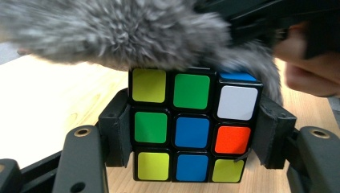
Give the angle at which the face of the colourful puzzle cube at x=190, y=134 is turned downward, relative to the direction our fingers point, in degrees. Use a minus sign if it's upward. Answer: -5
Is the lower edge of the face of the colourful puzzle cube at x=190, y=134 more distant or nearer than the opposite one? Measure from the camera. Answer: More distant
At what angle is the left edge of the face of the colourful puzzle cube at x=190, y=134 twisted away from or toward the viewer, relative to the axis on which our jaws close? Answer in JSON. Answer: {"direction": "away", "degrees": 2}
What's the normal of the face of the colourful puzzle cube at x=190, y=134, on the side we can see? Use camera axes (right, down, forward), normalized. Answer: [-0.04, 0.21, -0.98]
